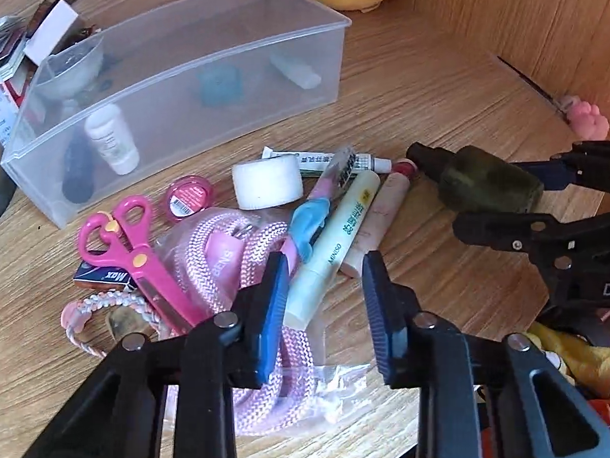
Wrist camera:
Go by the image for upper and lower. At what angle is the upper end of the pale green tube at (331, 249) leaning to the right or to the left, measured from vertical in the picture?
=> 28° to the right
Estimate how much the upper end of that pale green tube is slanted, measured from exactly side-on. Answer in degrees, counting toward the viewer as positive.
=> -39
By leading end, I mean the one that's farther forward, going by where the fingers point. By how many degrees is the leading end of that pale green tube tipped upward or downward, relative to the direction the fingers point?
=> 24° upward
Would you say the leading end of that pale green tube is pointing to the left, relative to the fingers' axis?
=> no
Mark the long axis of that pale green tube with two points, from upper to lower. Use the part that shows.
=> (372, 171) and (288, 326)
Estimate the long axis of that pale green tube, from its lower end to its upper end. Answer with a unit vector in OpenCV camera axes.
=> x=0.44, y=-0.67, z=0.60
